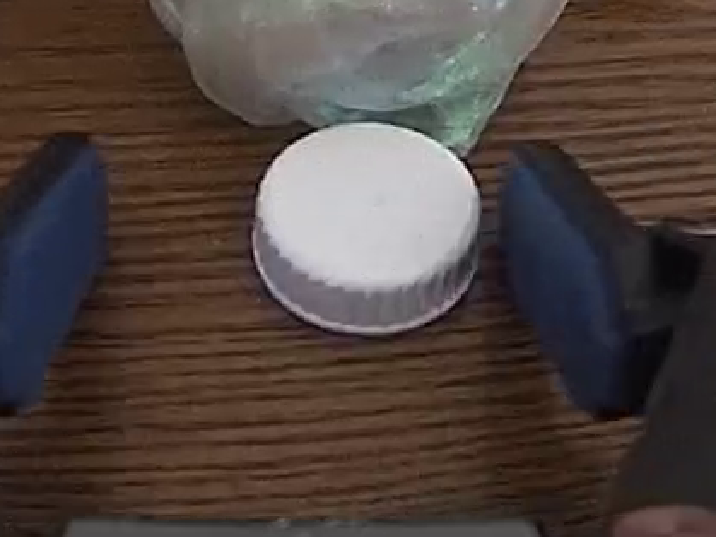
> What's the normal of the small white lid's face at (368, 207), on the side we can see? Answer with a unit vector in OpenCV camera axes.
x=0.04, y=-0.55, z=-0.84
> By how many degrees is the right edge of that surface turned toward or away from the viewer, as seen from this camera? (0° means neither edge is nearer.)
Away by 3 deg.
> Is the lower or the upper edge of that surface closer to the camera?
Lower.
